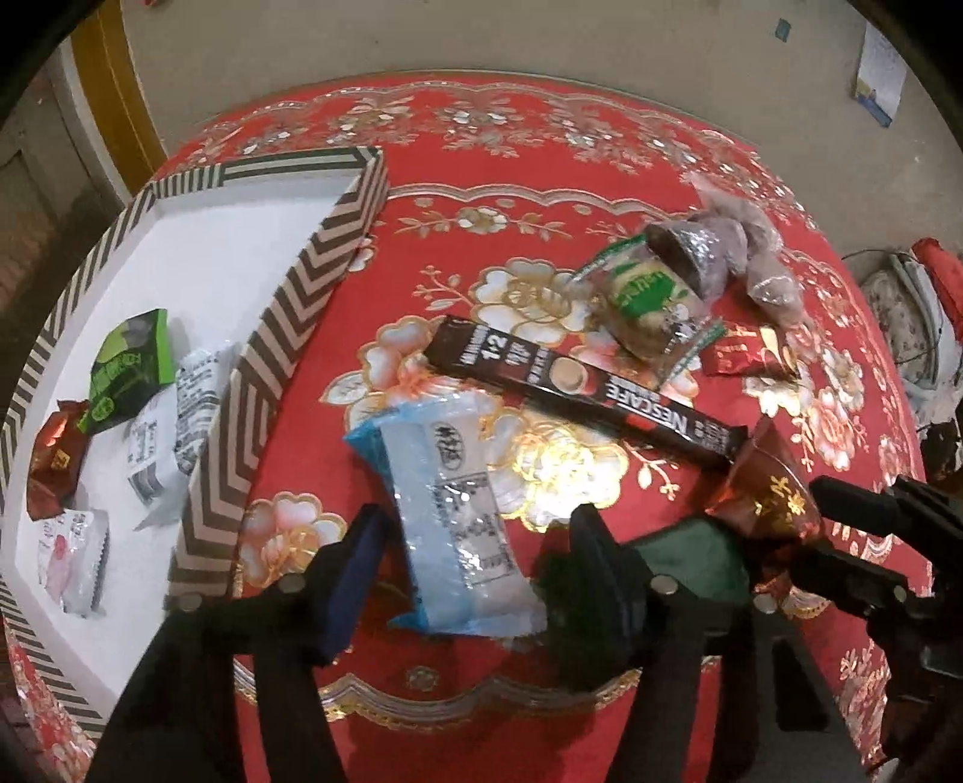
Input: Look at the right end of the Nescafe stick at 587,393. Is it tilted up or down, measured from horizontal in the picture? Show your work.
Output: Ends: right 740,459; left 428,335
Result: down
